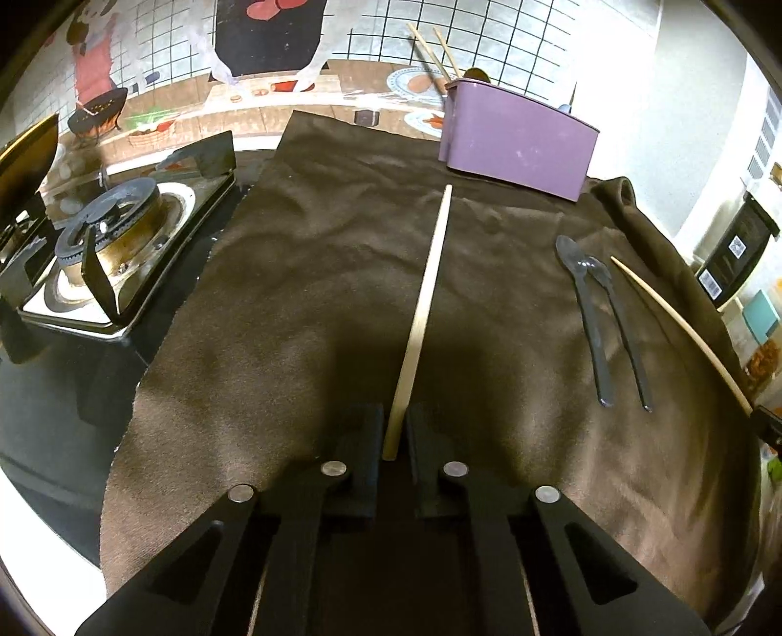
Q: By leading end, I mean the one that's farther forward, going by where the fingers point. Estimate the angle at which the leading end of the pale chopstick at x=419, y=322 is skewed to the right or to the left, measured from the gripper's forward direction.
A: Right by 17 degrees.
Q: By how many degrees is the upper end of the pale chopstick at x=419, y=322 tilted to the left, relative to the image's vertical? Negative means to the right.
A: -13
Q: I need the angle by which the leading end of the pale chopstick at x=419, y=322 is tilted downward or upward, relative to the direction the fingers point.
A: Up by 37 degrees.
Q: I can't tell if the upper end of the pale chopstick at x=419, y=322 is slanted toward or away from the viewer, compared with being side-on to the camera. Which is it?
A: Away.
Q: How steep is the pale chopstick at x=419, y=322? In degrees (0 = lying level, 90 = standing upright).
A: 0 degrees.
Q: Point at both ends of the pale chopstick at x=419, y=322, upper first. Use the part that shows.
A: x=449, y=184 and x=385, y=460
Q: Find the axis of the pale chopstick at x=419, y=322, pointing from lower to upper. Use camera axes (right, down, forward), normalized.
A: [0.23, -0.74, 0.63]
